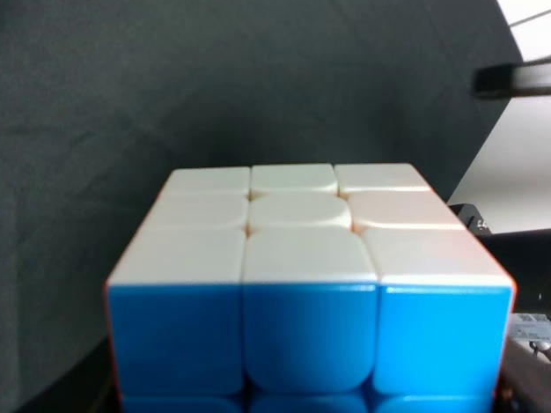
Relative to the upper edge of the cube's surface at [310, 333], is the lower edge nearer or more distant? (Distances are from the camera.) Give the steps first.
Normal (right, down, forward): x=-0.02, y=0.35, z=-0.94
Result: More distant

